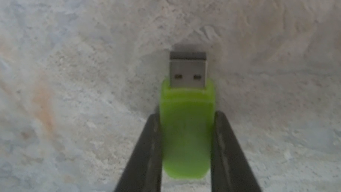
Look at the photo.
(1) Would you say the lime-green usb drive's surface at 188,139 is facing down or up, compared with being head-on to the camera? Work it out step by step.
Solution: Normal (right, down, forward): (-0.06, 0.59, -0.81)
Result: Down
